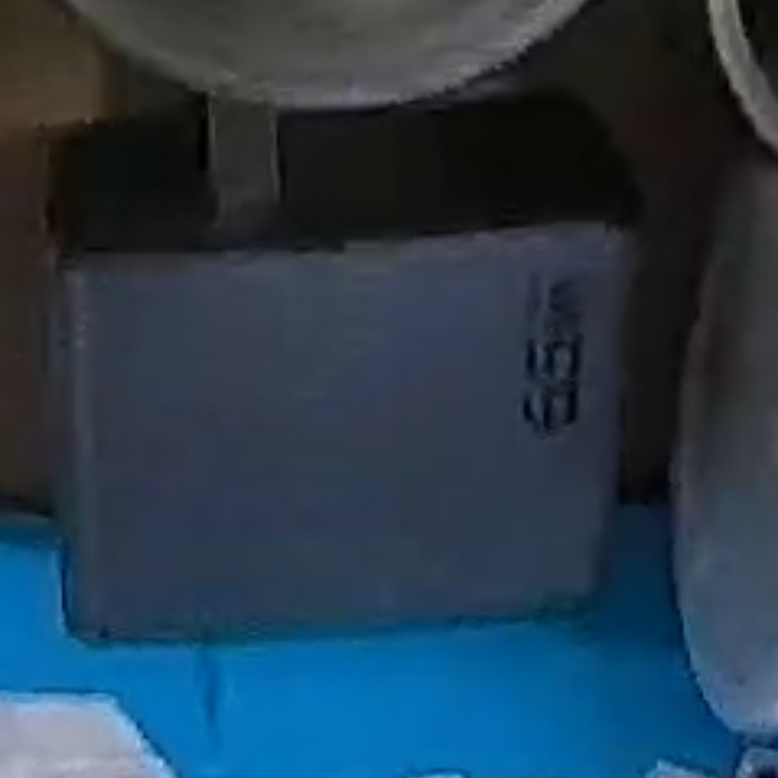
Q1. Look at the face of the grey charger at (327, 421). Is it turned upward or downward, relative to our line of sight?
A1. down

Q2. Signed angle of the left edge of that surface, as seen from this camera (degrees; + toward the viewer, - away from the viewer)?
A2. 7

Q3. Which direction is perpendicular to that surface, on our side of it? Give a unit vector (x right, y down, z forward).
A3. [0.13, 0.55, -0.83]

